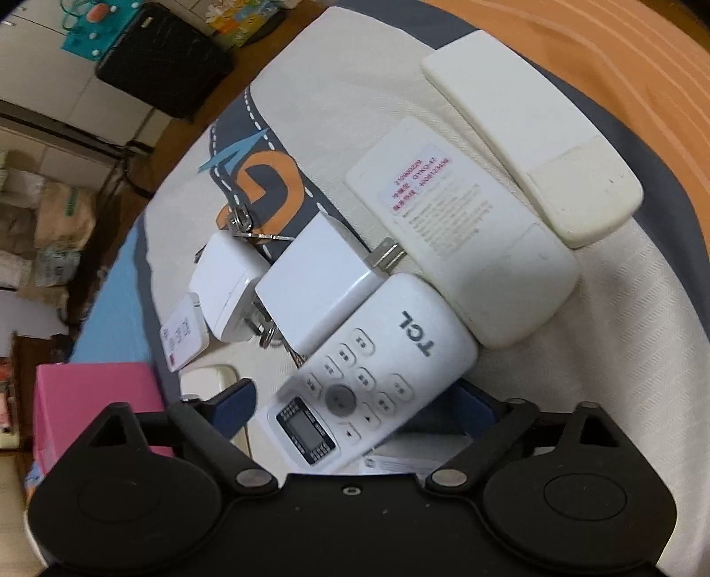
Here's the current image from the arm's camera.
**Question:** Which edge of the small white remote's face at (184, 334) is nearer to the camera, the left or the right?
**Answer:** The right edge.

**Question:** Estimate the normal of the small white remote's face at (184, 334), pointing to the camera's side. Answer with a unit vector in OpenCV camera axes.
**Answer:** x=-0.60, y=0.04, z=-0.80

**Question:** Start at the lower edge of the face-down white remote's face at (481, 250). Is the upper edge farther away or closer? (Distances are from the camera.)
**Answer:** Farther away.

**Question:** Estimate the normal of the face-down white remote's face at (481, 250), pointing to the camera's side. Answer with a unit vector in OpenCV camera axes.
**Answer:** x=-0.46, y=-0.16, z=-0.88

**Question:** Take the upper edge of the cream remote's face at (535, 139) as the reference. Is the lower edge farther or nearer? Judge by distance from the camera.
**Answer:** Nearer.

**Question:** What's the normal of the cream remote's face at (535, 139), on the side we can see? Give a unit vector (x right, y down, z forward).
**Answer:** x=-0.47, y=-0.18, z=-0.86

